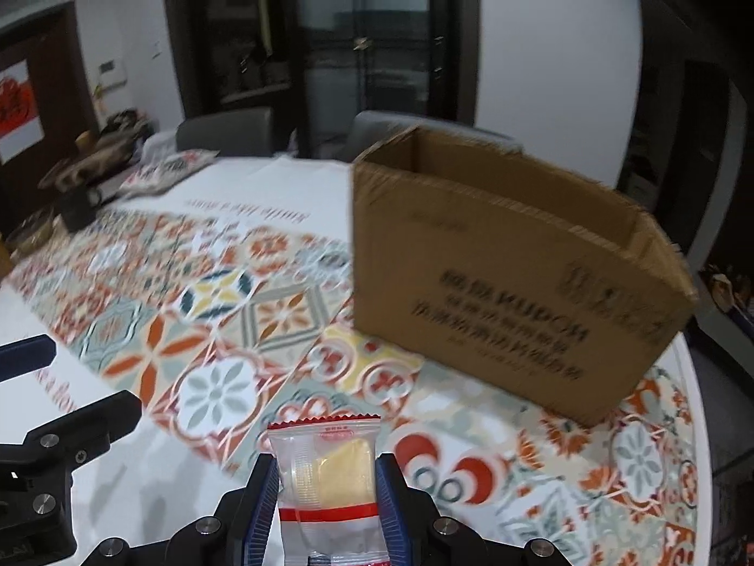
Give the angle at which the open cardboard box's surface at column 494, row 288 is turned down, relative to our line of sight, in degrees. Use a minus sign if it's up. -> 35
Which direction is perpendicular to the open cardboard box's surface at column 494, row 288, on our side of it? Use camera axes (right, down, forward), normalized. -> x=-0.40, y=0.58, z=-0.71
